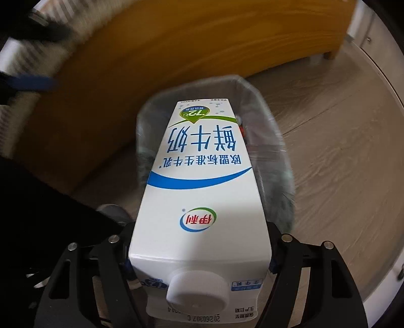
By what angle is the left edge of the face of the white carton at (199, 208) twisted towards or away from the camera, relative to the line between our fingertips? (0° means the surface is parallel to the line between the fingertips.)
3 deg away from the camera
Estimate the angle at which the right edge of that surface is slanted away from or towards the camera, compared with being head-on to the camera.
4 deg towards the camera
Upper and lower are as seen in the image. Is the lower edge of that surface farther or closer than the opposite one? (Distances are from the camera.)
closer
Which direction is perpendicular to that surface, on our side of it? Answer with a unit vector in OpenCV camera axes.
[-0.05, -0.72, -0.69]
